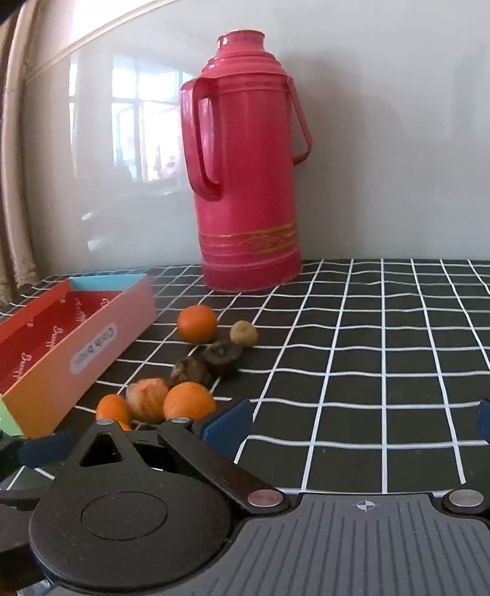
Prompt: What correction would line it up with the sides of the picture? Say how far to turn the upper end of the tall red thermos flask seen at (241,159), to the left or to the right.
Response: turn it to the right by 3 degrees

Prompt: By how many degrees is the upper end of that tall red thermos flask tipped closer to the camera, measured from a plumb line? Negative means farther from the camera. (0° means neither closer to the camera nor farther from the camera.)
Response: 0

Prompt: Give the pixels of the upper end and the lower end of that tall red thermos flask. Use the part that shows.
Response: (241,30) and (253,290)

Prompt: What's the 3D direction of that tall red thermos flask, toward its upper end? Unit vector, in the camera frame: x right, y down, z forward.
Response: (-0.14, -0.91, -0.39)

